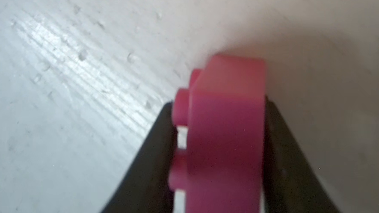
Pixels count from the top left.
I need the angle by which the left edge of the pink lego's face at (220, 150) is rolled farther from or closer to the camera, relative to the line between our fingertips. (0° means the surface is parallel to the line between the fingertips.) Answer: 3° farther
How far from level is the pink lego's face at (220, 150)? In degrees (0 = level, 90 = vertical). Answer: 8°
